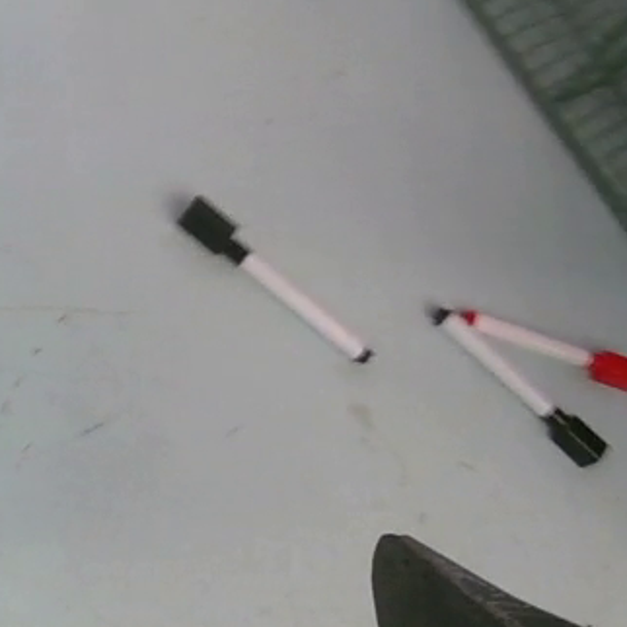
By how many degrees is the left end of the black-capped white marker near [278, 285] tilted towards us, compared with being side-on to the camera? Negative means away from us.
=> 7
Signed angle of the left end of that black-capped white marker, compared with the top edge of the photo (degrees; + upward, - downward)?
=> 39
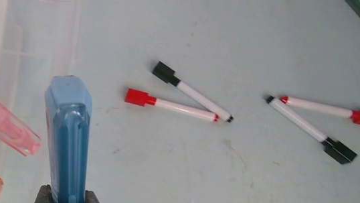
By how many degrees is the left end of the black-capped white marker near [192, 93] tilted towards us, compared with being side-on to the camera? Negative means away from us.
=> 4
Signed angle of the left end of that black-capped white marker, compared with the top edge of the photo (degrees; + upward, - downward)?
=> 35
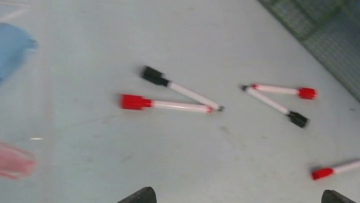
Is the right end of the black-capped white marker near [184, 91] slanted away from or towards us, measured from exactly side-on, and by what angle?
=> 3° away from us
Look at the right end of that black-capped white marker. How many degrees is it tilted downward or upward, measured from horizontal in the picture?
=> 25° downward
